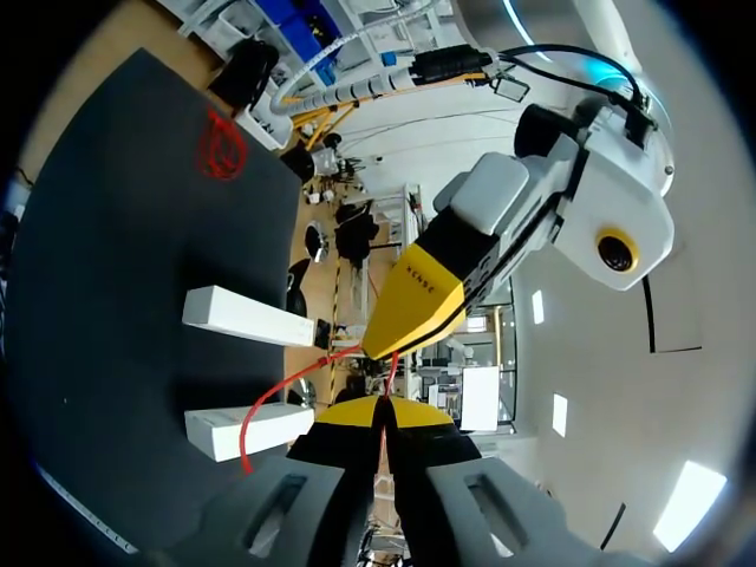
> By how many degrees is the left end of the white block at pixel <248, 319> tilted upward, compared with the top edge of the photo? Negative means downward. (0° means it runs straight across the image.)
16
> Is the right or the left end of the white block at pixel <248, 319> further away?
Right
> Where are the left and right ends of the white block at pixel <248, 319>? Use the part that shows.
<185, 299> and <313, 336>
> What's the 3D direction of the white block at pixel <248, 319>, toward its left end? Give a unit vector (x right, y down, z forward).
x=-0.39, y=-0.32, z=-0.86
